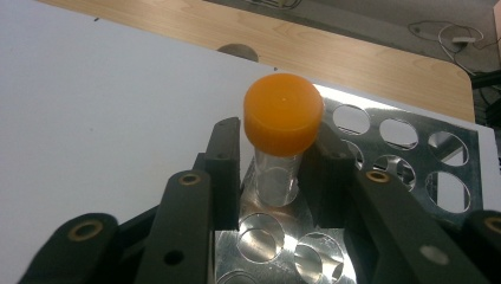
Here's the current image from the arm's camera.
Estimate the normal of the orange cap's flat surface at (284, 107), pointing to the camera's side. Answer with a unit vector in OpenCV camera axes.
[-0.09, -0.36, -0.93]
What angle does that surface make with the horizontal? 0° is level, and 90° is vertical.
11°
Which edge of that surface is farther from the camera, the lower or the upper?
Upper
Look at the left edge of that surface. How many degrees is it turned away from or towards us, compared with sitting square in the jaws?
Away by 5°
